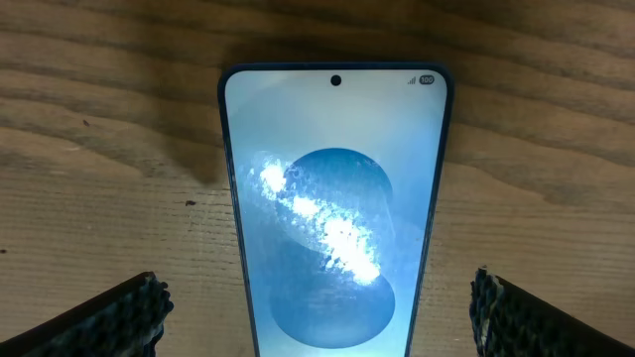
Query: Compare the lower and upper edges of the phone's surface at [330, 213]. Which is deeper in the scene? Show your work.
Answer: Normal (right, down, forward): [-0.01, 0.42, -0.91]
Result: the lower edge
